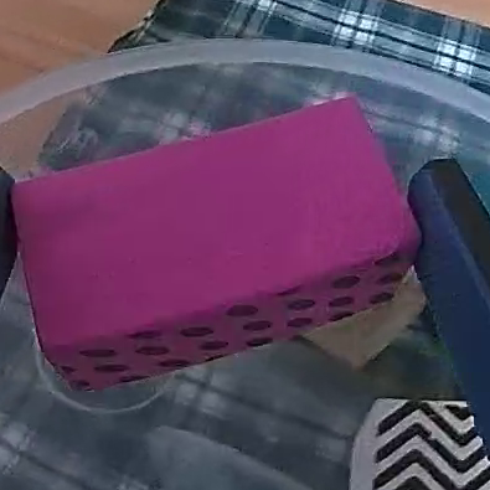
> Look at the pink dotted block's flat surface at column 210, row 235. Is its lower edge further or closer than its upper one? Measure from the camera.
closer
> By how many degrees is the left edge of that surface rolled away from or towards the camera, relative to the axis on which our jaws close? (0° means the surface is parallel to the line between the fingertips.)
2° away
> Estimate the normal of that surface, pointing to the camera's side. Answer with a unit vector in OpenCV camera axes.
x=0.01, y=-0.41, z=-0.91
